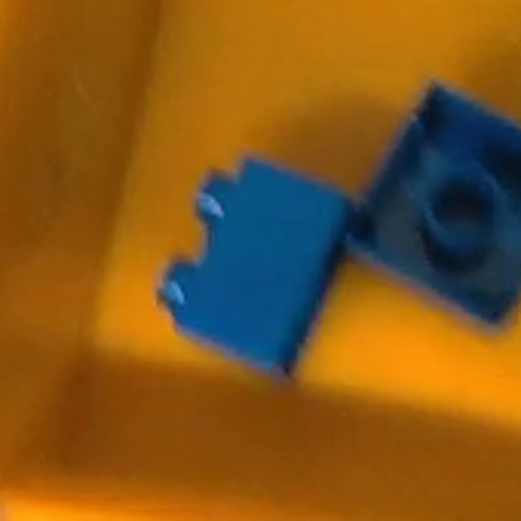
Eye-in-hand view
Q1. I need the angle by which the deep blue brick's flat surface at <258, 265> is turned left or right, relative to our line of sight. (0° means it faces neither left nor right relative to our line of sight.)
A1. Left by 6°.

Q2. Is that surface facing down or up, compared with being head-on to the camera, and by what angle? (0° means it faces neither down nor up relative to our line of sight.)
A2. Up by 10°.

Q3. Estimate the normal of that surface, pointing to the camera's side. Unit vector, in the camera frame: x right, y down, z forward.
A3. (-0.10, -0.17, -0.98)

